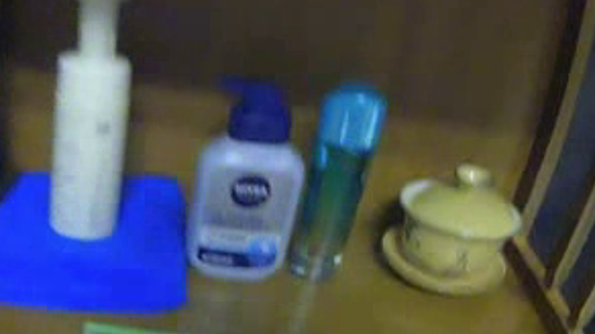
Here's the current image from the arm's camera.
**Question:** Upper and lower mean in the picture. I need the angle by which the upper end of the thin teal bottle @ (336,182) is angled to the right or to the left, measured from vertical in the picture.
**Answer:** right by 14°

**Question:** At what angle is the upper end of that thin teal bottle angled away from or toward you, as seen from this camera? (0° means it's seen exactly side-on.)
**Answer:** toward by 32°

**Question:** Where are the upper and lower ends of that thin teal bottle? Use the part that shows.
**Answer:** (358,83) and (309,280)

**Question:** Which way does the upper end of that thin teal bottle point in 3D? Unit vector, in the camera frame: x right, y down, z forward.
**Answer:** x=0.15, y=-0.86, z=-0.50

